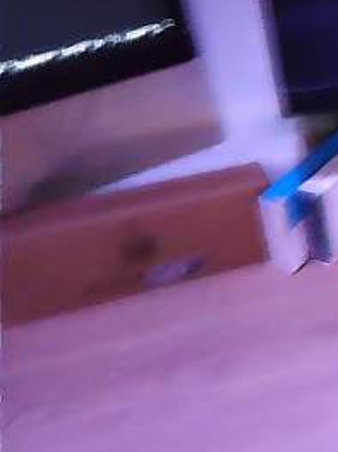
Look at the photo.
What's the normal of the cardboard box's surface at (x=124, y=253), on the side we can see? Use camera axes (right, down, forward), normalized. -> x=0.02, y=0.52, z=-0.86
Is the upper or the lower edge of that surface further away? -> lower
